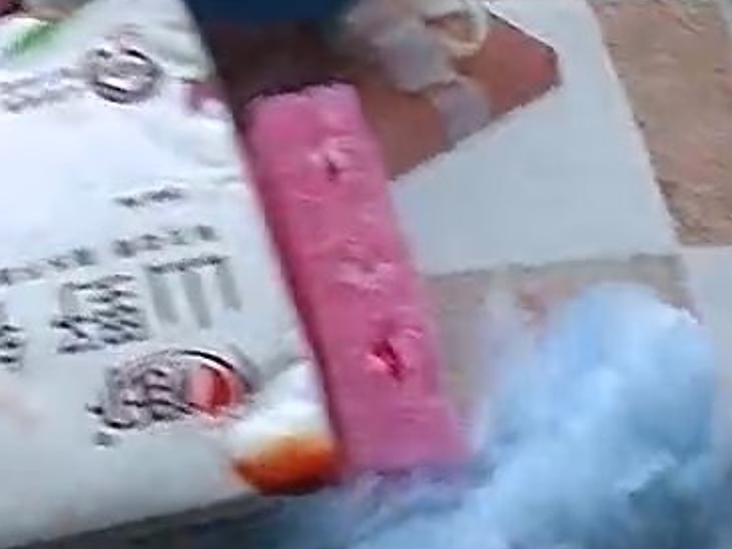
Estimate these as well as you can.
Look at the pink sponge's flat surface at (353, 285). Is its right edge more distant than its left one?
yes
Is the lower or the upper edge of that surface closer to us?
the lower edge
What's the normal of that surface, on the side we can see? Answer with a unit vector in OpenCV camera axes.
[0.20, -0.39, -0.90]
